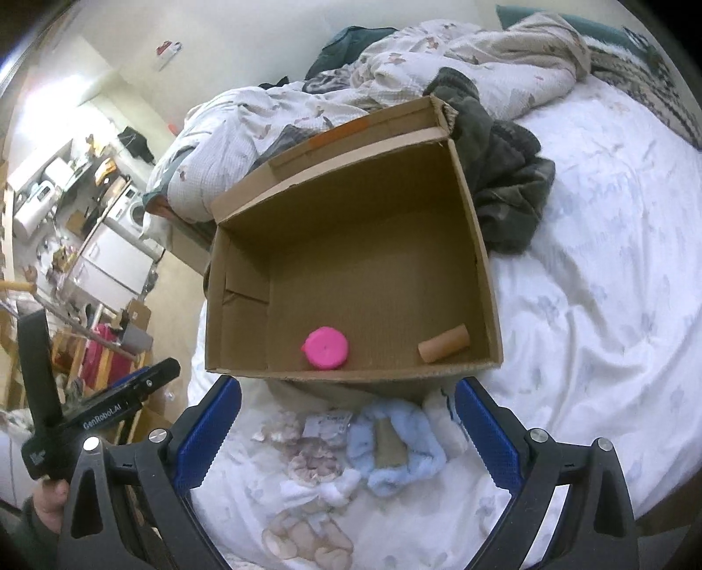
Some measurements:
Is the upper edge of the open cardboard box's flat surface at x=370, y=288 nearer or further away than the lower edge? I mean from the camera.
further away

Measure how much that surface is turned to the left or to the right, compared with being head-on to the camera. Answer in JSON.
{"direction": "left", "degrees": 24}

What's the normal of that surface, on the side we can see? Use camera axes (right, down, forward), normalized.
x=-0.45, y=-0.26, z=-0.85

